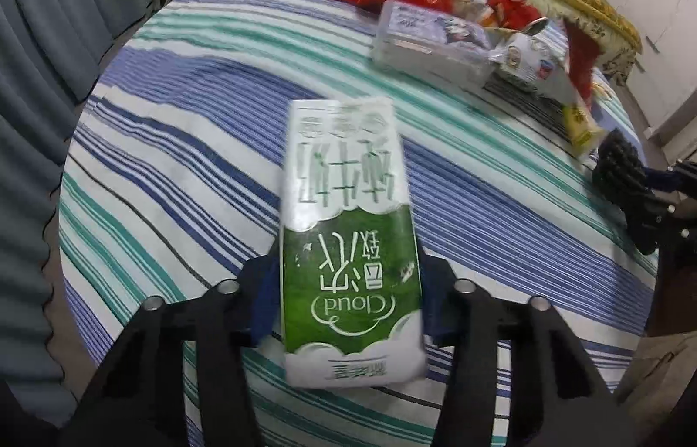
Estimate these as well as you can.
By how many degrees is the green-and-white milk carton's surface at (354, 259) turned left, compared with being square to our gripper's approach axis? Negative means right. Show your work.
Normal (right, down, forward): [0.00, -0.26, -0.97]
Fingers: [-0.01, -0.45, 0.90]
Result: 1
